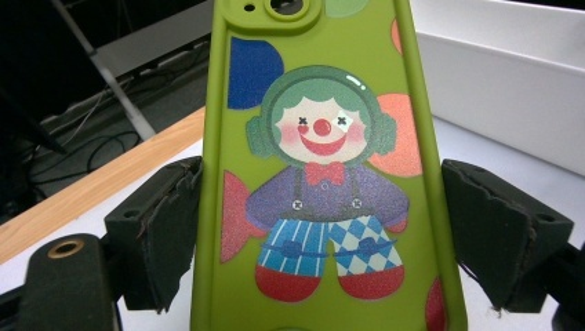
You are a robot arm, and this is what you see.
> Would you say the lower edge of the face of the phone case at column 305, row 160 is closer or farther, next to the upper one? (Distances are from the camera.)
closer
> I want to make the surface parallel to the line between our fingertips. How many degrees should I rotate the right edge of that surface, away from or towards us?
turn it 1° towards us
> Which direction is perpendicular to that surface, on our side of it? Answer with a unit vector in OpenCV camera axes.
(0.01, -0.30, -0.95)
